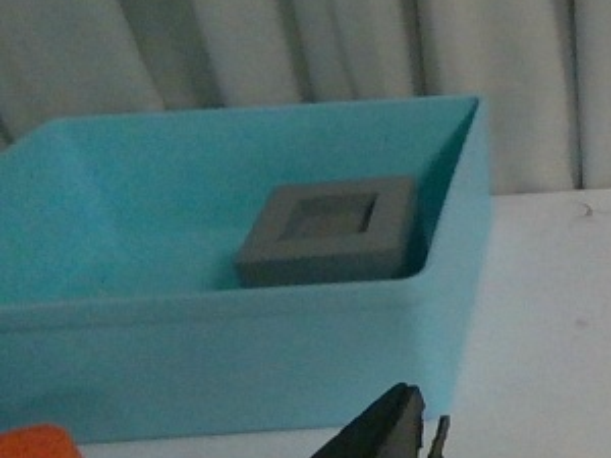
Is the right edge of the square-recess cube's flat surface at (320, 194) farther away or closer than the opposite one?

closer

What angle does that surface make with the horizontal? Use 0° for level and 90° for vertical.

1°

